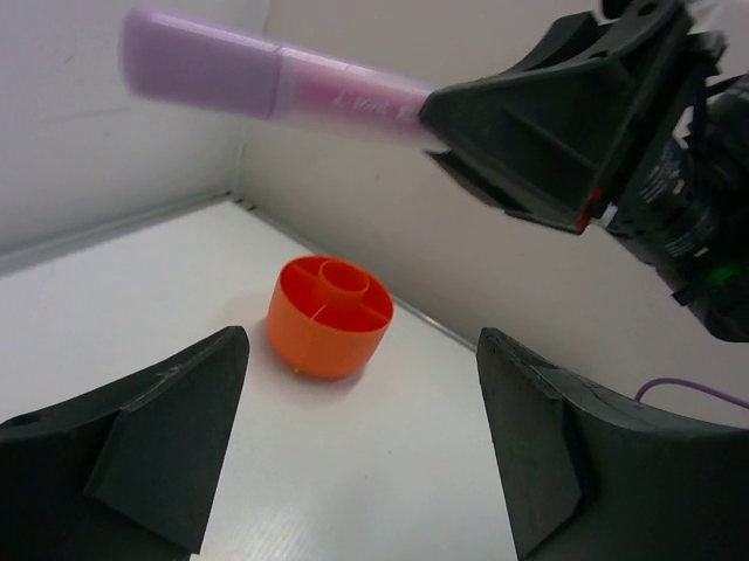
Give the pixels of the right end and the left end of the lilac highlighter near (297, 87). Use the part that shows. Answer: (447, 123) and (122, 45)
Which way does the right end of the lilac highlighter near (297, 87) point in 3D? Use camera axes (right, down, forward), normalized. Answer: [0.87, 0.02, 0.49]
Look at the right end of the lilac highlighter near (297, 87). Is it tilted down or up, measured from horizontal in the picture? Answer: down
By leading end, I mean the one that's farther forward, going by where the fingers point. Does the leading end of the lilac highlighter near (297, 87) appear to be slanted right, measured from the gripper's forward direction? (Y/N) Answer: Y
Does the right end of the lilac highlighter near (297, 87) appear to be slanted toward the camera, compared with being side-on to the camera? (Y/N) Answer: N
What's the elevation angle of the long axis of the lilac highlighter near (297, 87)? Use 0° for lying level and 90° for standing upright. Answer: 3°
